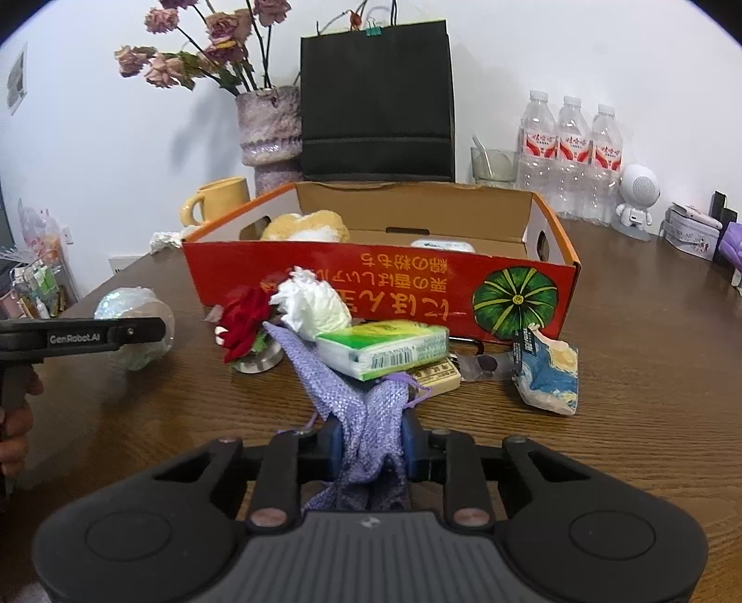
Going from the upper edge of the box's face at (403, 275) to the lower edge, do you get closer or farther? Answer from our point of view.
farther
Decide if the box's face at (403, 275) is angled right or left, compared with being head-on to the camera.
left
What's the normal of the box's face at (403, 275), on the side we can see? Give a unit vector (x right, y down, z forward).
x=-0.29, y=0.54, z=-0.79
